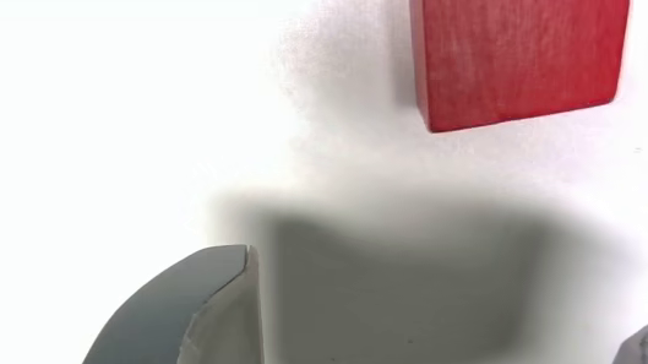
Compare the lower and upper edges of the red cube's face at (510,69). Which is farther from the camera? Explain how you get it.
Normal (right, down, forward): (-0.07, 0.35, -0.93)
Result: The lower edge
